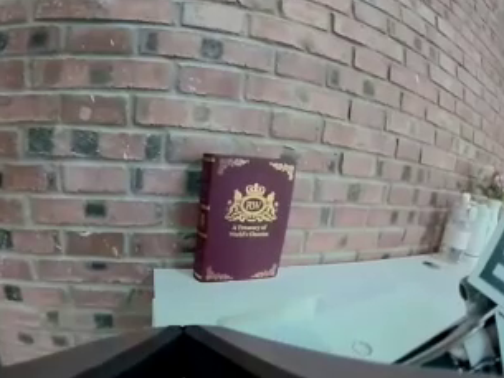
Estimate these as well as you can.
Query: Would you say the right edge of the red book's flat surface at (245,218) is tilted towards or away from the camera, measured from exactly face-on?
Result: away from the camera
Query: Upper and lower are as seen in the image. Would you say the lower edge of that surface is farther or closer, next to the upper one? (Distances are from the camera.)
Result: farther
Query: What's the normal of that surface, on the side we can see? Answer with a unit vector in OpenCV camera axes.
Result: [0.46, 0.17, -0.87]
